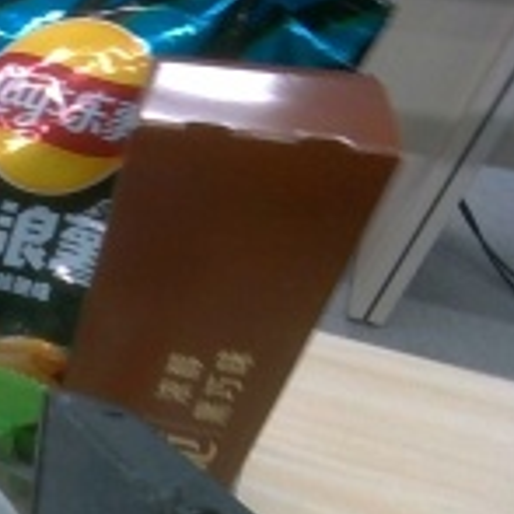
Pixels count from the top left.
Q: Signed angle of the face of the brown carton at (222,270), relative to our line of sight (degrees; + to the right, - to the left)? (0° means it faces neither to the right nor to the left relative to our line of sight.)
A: 0
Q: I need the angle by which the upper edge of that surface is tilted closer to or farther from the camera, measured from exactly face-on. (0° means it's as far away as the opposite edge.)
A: closer to the camera by 31°
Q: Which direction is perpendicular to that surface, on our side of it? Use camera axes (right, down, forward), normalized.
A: [0.03, 0.50, -0.87]
